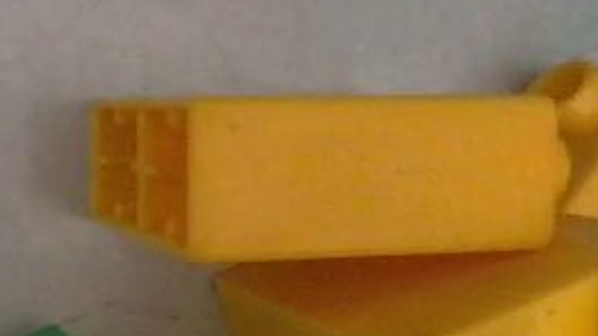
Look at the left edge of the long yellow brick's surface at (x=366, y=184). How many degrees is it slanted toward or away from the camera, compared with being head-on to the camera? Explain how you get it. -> Normal (right, down, forward): x=0.50, y=0.05, z=-0.87
Result: 34° toward the camera
